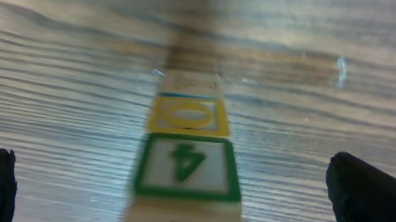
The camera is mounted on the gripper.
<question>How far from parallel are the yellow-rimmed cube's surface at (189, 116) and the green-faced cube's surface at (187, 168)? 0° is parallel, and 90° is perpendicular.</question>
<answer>1 degree.</answer>
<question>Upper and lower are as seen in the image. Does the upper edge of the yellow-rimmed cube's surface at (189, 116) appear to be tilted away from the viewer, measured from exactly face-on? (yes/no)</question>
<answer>Yes.</answer>
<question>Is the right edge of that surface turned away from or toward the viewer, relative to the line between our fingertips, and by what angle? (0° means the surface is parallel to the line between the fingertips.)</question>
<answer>3 degrees away.</answer>
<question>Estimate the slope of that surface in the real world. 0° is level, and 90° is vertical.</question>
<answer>88 degrees.</answer>
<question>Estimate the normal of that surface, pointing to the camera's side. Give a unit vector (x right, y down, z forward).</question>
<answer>[0.08, -0.88, -0.48]</answer>
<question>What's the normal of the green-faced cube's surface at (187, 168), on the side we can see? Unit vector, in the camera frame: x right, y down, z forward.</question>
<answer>[0.08, -0.87, -0.48]</answer>
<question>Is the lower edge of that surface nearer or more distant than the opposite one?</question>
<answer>Nearer.</answer>
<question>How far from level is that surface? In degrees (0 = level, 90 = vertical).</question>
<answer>88 degrees.</answer>
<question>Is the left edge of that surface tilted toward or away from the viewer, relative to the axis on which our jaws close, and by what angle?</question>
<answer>3 degrees toward.</answer>
